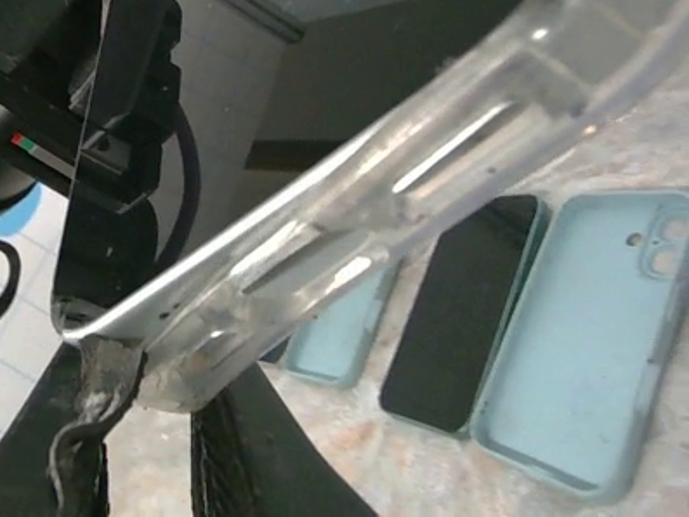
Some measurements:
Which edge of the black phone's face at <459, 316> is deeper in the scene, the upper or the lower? the upper edge
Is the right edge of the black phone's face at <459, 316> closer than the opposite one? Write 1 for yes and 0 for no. 1
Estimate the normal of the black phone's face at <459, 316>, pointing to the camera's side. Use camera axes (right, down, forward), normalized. (-0.70, -0.48, -0.52)
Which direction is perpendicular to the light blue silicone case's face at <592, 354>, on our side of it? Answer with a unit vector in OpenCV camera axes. (-0.69, -0.48, -0.54)
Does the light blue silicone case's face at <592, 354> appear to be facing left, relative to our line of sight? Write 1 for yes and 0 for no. 1
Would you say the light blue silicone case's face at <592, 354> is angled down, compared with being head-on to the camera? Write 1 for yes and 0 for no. 0
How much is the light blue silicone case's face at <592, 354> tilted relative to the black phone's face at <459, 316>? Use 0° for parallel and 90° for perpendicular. 1°
